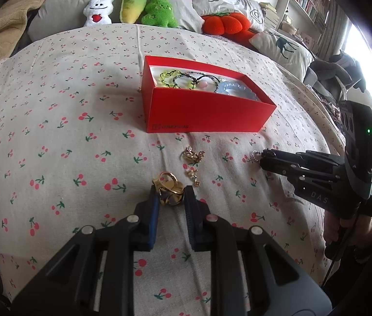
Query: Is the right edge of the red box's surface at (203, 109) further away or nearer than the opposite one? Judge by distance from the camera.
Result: further away
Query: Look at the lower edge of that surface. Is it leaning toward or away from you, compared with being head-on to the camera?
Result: away from me
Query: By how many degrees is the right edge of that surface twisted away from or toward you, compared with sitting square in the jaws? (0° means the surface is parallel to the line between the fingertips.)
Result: away from me by 13 deg
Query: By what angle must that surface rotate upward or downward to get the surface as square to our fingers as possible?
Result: turn it upward by 39 deg
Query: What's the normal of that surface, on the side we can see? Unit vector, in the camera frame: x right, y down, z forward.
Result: x=0.27, y=0.82, z=-0.51
